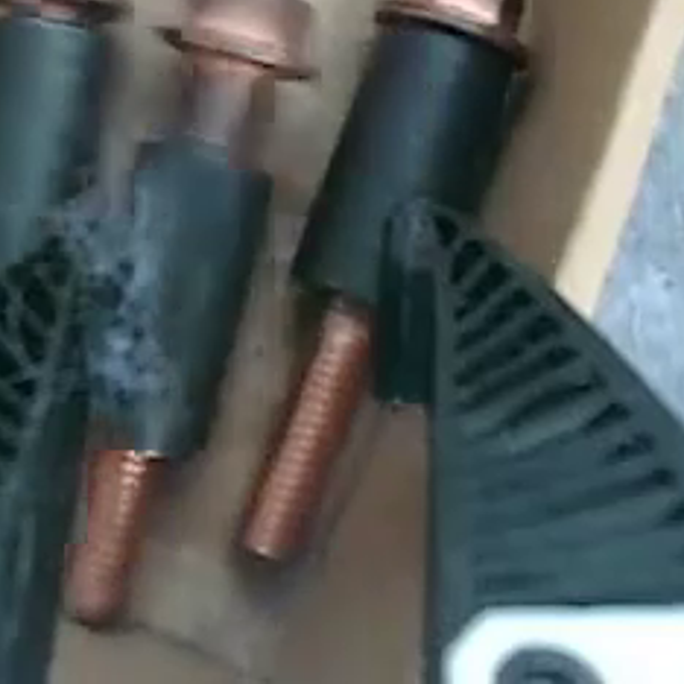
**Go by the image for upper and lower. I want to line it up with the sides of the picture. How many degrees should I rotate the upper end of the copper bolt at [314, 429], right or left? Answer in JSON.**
{"turn": "left", "degrees": 21}

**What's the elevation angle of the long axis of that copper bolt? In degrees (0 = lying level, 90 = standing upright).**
8 deg

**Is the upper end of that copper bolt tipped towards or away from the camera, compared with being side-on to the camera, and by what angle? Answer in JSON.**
{"direction": "towards", "degrees": 8}

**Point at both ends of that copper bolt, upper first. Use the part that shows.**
[362, 307] and [264, 558]

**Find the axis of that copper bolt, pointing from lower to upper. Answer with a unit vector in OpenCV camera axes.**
[0.38, -0.92, -0.08]

